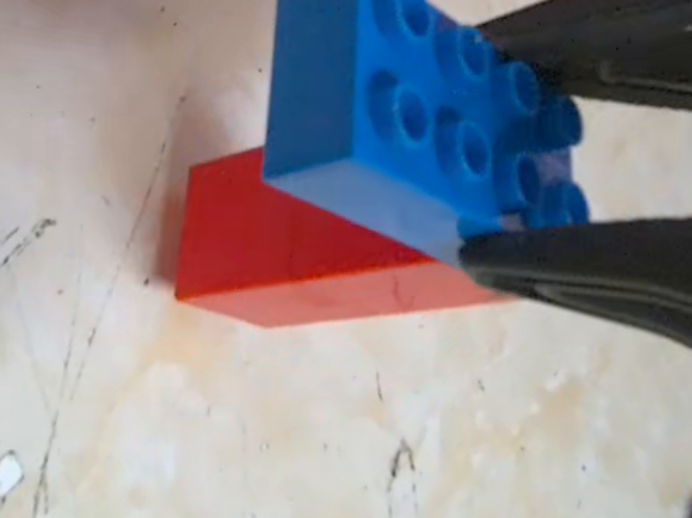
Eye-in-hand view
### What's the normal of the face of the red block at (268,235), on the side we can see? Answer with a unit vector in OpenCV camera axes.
[-0.64, -0.12, -0.76]

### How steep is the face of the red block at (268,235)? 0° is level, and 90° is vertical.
88°

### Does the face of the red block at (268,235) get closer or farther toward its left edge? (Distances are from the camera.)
Farther

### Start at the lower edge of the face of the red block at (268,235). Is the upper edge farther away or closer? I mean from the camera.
Farther away

